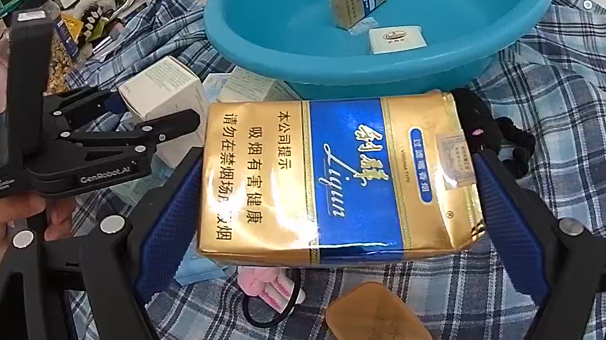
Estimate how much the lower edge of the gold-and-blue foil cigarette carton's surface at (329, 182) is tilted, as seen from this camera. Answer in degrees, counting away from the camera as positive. -17
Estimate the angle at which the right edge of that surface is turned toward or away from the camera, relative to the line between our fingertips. 4 degrees away.
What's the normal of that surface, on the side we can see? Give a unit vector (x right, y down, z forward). [-0.01, -0.33, -0.95]
